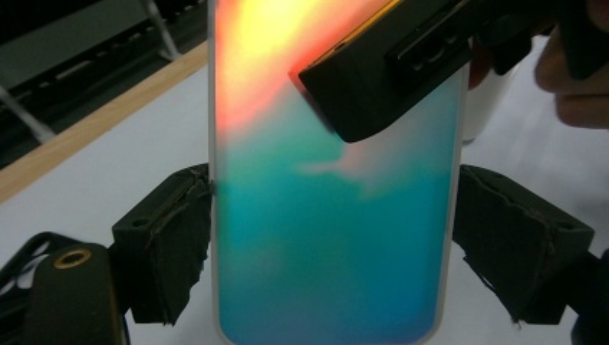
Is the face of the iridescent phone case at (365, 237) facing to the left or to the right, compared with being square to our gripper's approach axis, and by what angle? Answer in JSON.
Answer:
{"direction": "left", "degrees": 1}
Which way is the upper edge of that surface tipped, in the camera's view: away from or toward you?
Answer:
toward
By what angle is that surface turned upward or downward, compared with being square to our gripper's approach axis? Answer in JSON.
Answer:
{"direction": "up", "degrees": 7}
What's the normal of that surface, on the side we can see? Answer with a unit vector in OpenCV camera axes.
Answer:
(-0.01, 0.17, -0.98)
